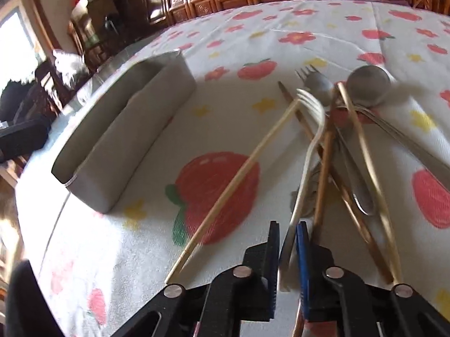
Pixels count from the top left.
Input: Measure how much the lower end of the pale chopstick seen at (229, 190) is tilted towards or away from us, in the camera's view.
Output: towards us by 18°
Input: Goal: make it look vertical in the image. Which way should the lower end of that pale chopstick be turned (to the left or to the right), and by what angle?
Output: turn it to the right by 36°
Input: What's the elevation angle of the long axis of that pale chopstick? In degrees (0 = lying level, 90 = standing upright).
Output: 0°
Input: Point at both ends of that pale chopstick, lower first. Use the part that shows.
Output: (166, 284) and (298, 99)
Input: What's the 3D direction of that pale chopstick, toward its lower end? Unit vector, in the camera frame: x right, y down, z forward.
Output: [-0.59, 0.75, -0.30]
